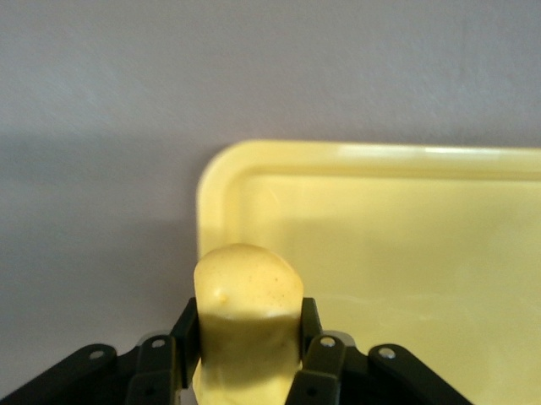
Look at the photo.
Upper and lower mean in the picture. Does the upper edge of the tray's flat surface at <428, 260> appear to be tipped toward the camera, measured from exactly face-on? Yes.
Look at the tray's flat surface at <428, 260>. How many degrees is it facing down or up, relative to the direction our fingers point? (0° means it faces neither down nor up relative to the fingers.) Down by 6°.
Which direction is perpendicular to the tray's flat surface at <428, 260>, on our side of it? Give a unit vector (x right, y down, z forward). [0.01, 0.18, -0.98]
